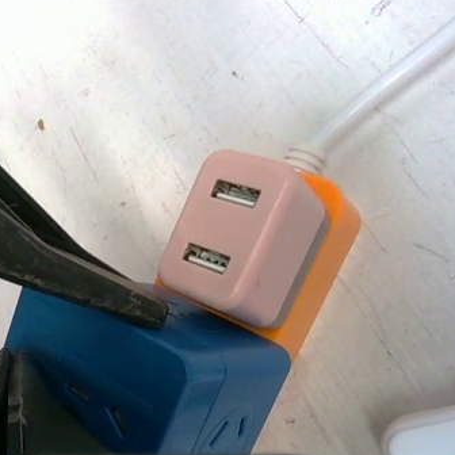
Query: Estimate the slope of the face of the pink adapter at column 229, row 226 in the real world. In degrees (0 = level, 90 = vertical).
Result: 4°
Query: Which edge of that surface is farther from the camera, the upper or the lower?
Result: Upper
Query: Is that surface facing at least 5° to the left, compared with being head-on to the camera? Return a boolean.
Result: True
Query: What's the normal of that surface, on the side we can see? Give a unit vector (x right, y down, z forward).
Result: (-0.29, -0.26, -0.92)
